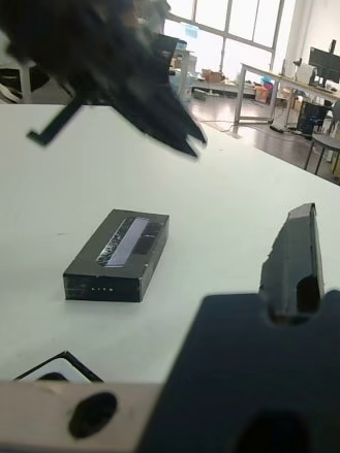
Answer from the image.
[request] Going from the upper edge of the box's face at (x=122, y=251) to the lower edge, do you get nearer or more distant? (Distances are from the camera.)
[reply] Nearer.
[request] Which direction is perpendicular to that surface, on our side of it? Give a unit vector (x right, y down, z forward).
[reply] x=0.05, y=-0.86, z=-0.50
